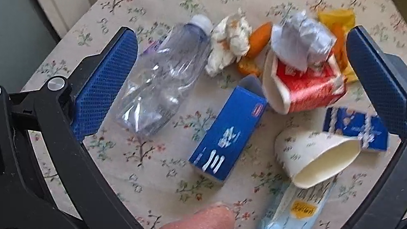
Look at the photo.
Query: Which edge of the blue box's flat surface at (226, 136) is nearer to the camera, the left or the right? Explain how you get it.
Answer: Normal (right, down, forward): x=0.08, y=-0.19, z=-0.98
Result: The left edge
